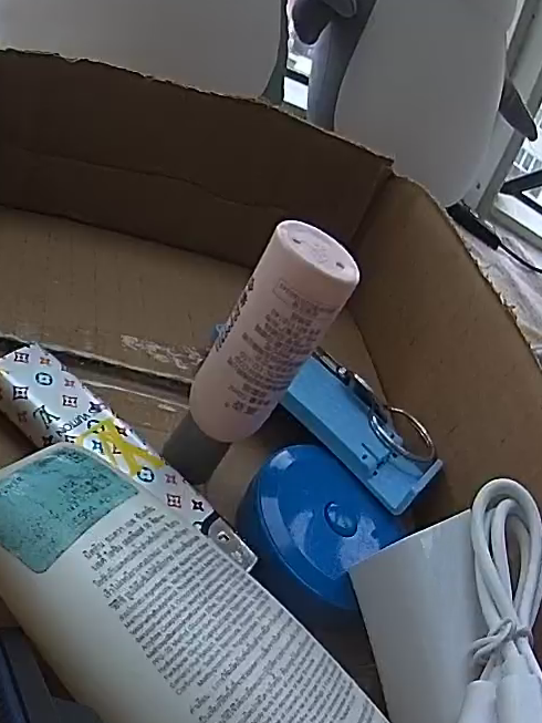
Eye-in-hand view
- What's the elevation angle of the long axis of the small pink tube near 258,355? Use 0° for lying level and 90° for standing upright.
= 88 degrees
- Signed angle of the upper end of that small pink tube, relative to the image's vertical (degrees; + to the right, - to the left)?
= 32
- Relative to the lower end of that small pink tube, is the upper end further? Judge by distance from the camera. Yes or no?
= No
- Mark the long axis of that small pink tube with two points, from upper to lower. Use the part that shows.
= 329,235 and 179,471
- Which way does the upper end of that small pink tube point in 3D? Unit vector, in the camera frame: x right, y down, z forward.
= x=0.49, y=-0.69, z=-0.53
